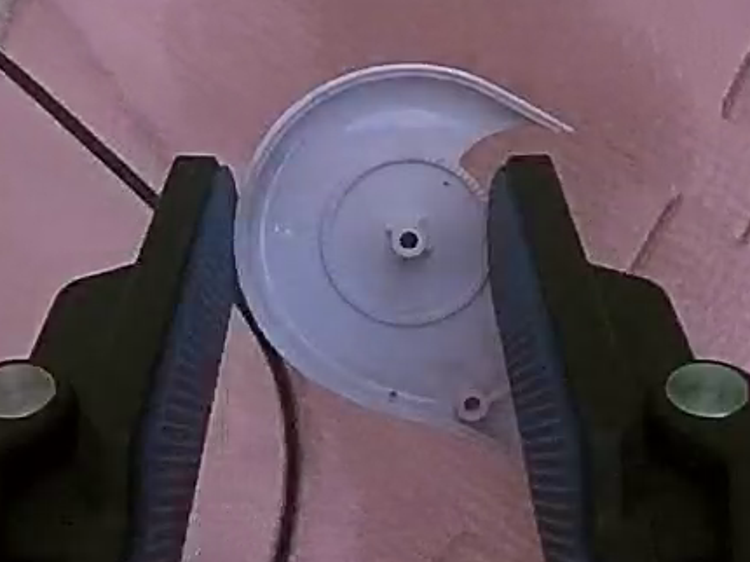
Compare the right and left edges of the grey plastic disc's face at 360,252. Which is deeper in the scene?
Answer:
Left.
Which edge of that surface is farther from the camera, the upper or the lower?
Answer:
Lower.
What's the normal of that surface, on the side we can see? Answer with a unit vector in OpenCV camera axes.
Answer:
[-0.12, 0.20, -0.97]
